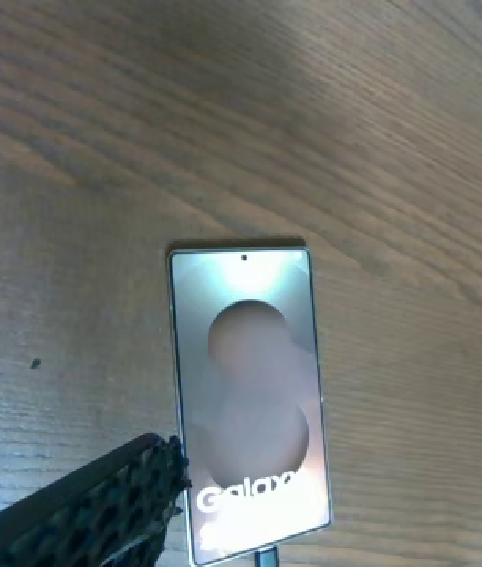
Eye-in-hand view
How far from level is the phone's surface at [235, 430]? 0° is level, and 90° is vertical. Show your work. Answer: Normal (right, down, forward): (0.11, -0.07, -0.99)
Up: (0.26, -0.08, -0.96)
Result: 9°.
